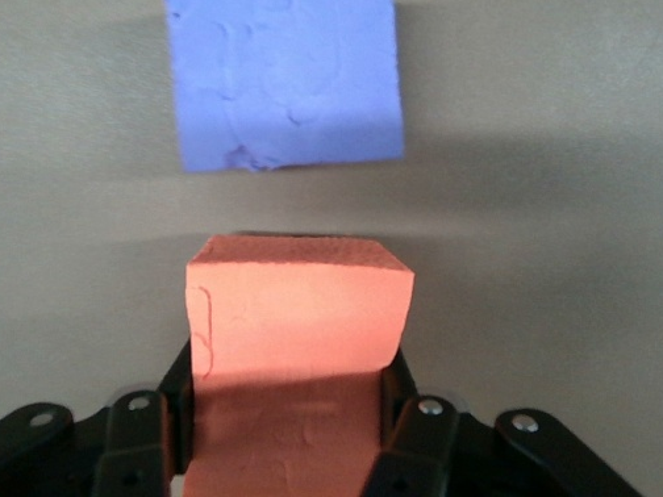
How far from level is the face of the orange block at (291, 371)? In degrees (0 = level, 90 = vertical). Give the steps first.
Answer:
Normal (right, down, forward): x=0.09, y=0.20, z=-0.97
Up: x=0.03, y=0.23, z=-0.97
Result: 4°
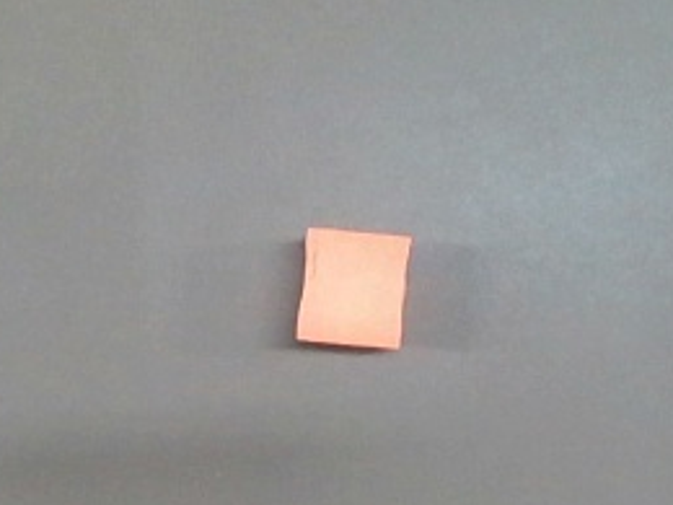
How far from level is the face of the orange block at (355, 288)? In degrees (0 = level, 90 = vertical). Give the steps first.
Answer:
Normal (right, down, forward): x=-0.05, y=-0.04, z=-1.00
Up: x=-0.04, y=-0.04, z=-1.00
Result: 1°
